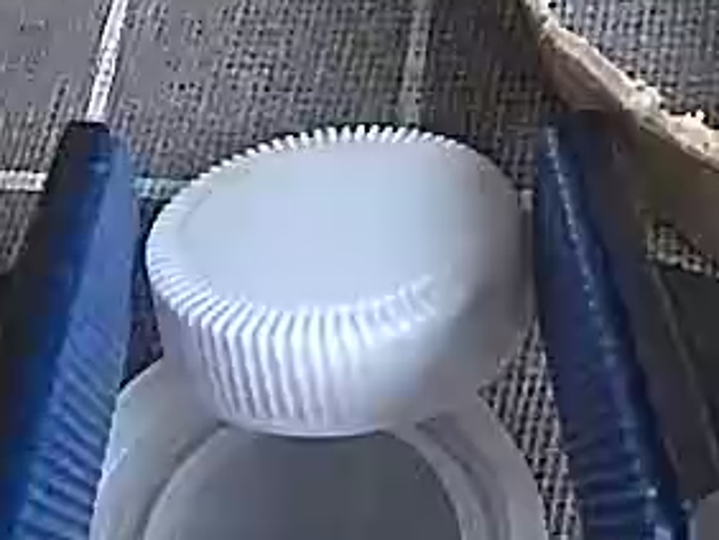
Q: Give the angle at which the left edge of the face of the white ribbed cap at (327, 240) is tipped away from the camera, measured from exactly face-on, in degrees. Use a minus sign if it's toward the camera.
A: 5
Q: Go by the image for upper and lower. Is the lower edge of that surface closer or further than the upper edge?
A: Closer
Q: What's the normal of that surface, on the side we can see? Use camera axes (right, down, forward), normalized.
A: x=-0.05, y=-0.72, z=-0.69
